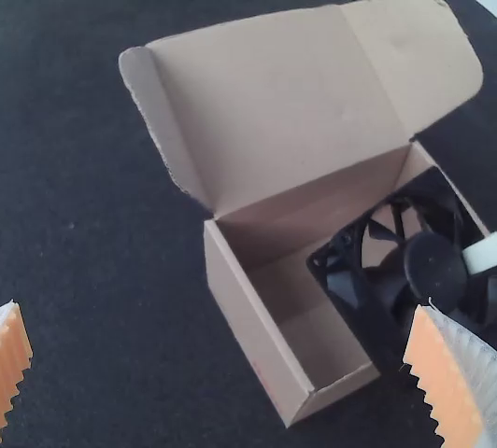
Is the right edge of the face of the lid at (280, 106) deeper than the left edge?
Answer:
yes
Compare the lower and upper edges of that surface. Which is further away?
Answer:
the upper edge
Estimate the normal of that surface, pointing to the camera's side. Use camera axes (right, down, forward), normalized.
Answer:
x=0.27, y=-0.16, z=-0.95
